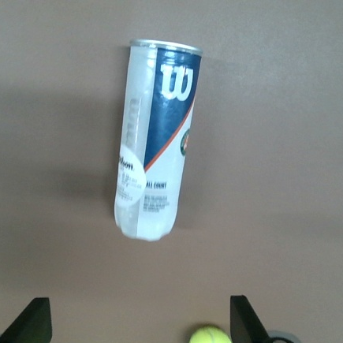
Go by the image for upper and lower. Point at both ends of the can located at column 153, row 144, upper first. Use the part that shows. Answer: column 167, row 41 and column 140, row 239
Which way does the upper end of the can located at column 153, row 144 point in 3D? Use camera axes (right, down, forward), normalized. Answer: (0.15, -0.95, -0.29)
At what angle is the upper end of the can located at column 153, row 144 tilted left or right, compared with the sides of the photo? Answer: 8 deg right
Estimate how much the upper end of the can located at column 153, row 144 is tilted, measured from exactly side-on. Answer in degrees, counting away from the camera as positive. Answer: -14
